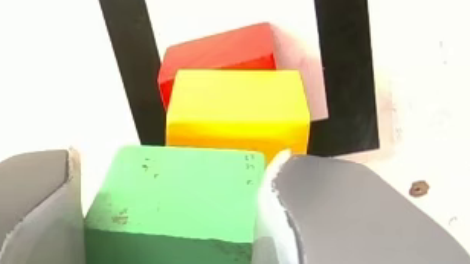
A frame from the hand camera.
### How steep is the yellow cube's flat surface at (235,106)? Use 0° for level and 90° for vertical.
88°

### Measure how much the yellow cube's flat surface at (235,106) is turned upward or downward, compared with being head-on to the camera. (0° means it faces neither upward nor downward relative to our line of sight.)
Up by 66°

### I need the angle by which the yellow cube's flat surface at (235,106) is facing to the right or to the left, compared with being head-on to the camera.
Right by 2°

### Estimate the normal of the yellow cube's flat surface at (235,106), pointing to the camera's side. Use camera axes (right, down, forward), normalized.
x=0.02, y=-0.89, z=-0.45

